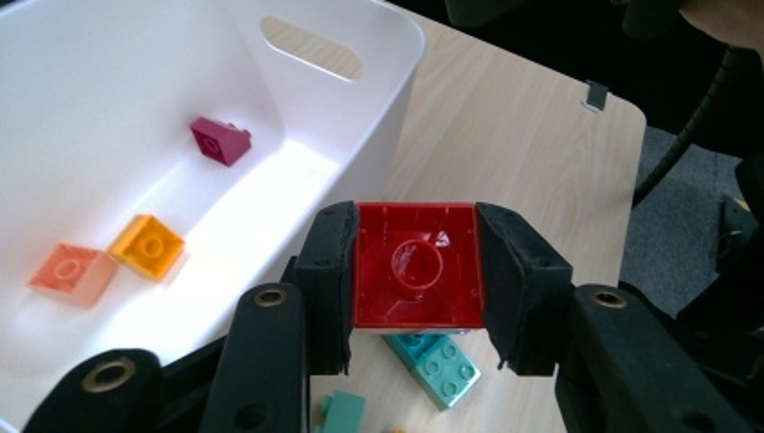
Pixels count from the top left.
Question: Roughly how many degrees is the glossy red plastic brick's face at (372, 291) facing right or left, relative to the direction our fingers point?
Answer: left by 8 degrees

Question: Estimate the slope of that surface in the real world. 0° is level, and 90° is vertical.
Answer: 21 degrees

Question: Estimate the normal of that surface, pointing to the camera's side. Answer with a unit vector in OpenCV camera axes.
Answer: x=-0.11, y=-0.30, z=-0.95

